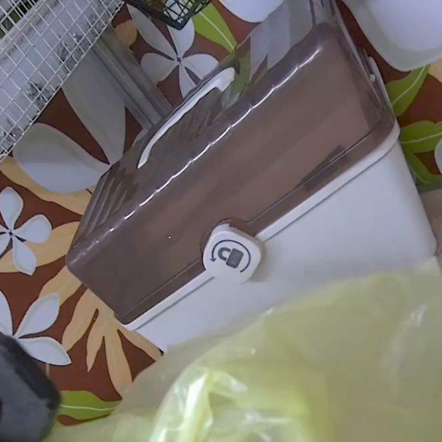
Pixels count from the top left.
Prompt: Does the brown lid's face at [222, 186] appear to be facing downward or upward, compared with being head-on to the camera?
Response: down

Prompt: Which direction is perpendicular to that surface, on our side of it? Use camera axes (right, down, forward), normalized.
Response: (-0.11, 0.46, -0.88)

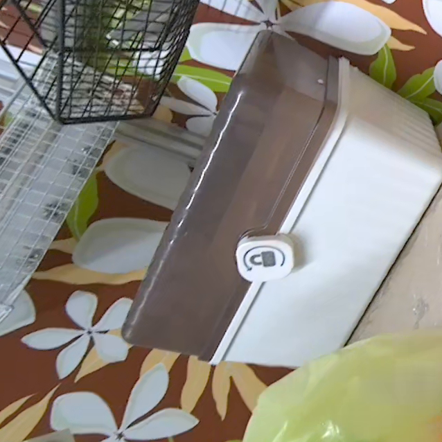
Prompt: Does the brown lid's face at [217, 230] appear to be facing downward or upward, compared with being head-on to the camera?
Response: down

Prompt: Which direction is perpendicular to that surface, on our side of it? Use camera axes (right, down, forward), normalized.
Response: (-0.20, 0.53, -0.82)

